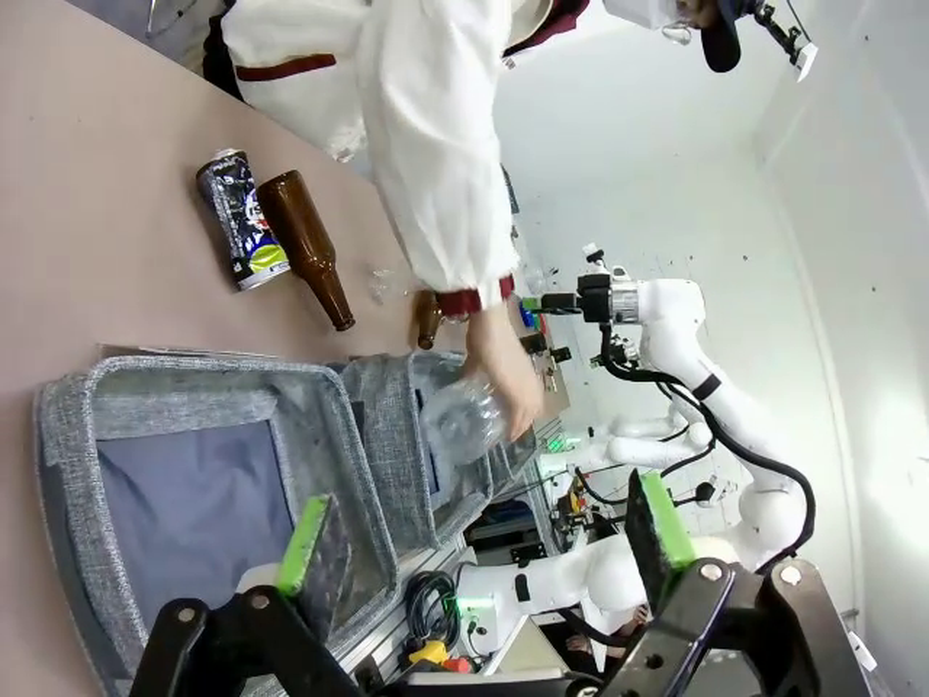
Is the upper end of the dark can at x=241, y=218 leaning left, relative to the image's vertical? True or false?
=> true
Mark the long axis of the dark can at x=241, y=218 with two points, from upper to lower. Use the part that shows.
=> x=215, y=154 and x=268, y=281
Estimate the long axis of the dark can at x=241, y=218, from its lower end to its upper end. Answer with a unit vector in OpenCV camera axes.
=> (-0.35, -0.88, -0.31)
